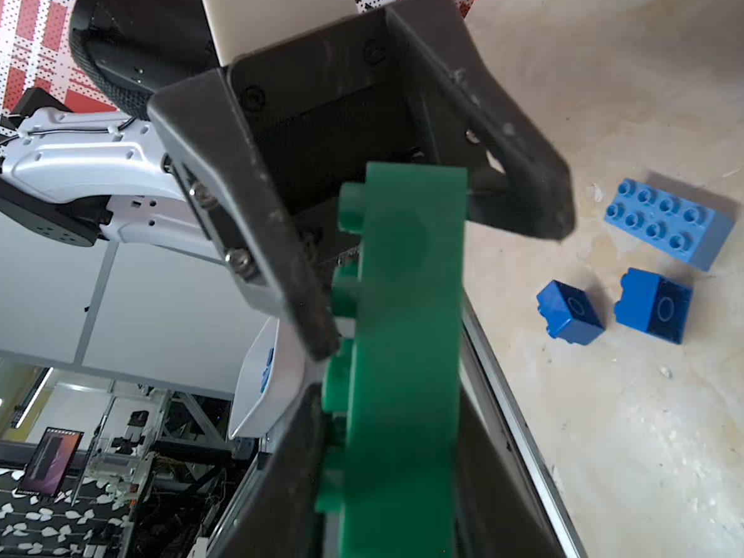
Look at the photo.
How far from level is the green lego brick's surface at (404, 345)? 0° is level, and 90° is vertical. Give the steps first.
Normal (right, down, forward): x=0.03, y=0.07, z=-1.00
Up: x=-0.87, y=-0.27, z=-0.41
Result: 69 degrees

